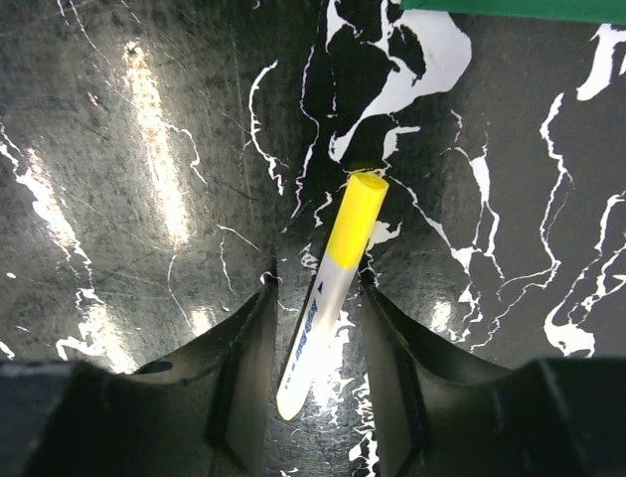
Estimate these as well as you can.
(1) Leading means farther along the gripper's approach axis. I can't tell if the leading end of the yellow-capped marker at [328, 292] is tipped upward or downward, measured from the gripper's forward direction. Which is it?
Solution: up
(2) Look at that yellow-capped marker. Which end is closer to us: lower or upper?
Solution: upper
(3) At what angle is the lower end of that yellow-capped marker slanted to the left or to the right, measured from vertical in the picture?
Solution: 20° left
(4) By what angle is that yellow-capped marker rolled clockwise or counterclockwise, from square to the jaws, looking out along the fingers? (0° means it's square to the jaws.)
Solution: 16° CW
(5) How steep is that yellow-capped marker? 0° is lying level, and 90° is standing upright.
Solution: 0°
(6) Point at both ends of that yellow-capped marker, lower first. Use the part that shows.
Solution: [283, 418] and [371, 174]
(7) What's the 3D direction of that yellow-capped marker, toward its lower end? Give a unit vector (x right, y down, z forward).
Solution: (-0.25, 0.82, 0.52)
